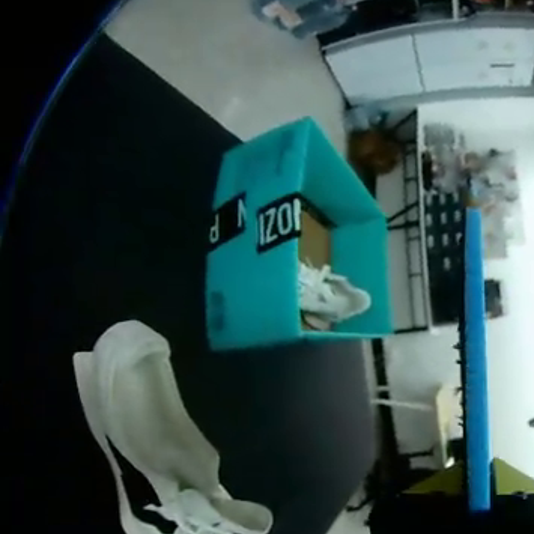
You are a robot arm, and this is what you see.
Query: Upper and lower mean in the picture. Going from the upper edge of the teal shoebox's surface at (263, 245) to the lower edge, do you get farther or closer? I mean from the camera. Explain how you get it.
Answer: Normal (right, down, forward): (-0.62, -0.18, -0.76)
Result: Closer
